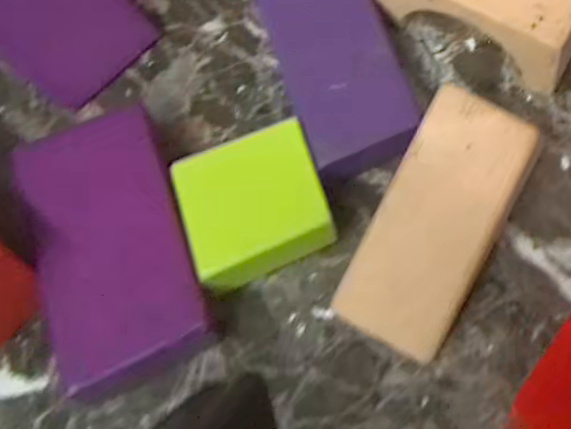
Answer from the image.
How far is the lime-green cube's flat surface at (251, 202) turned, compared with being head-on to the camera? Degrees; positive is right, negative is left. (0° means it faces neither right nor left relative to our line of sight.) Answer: -13
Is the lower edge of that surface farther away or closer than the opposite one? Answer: Closer
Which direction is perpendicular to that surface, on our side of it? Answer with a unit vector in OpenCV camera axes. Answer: [-0.18, -0.32, -0.93]
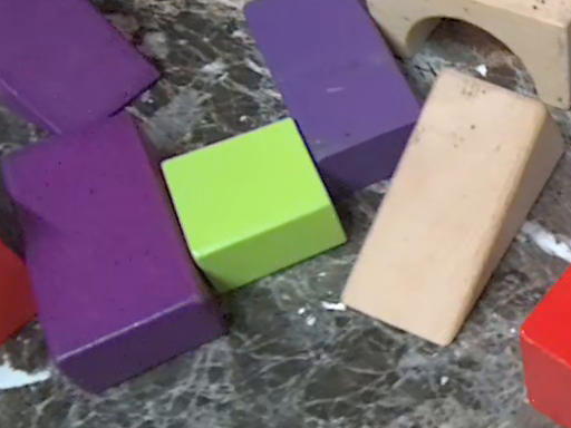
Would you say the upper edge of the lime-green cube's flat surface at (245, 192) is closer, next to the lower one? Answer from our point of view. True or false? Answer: False
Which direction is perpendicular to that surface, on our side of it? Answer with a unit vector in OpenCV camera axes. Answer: [-0.31, -0.58, -0.75]
